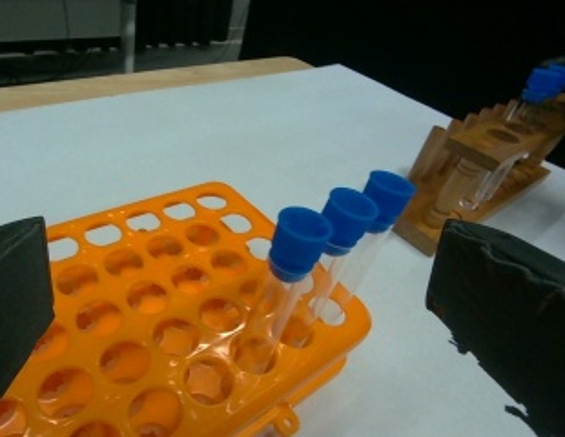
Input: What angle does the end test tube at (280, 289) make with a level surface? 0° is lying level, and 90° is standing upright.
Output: 87 degrees
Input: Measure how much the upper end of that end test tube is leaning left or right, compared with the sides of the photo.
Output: right by 23 degrees
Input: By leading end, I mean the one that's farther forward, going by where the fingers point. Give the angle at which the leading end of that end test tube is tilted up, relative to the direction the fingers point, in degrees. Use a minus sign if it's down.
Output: -64
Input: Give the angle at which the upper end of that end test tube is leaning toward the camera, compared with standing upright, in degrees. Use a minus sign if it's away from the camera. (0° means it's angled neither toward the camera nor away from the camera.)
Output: 3
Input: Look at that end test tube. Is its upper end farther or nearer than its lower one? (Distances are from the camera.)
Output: nearer
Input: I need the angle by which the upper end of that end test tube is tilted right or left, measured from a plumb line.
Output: 0 degrees
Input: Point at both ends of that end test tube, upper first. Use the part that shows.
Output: (314, 210) and (246, 371)
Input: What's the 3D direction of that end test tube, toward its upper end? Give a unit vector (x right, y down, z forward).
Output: (0.25, -0.73, -0.64)
